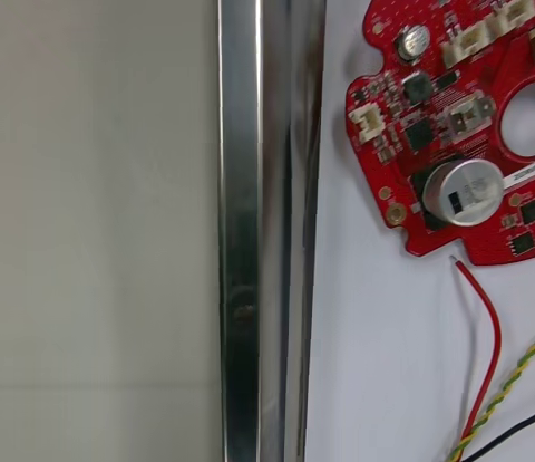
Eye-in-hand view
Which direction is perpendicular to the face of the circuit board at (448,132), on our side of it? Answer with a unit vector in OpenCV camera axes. [0.02, 0.16, -0.99]
